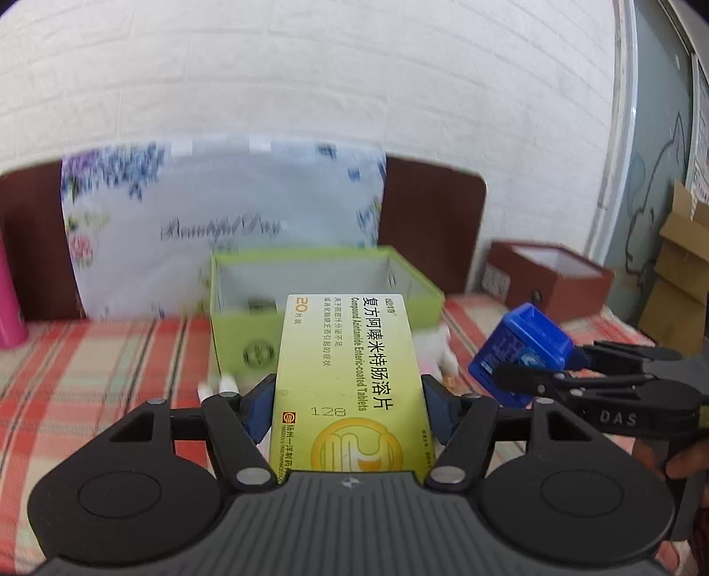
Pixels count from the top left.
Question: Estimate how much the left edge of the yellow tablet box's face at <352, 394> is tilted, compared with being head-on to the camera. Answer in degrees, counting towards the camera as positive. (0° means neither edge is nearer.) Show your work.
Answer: Normal (right, down, forward): (0.05, -0.72, -0.69)
Result: 3

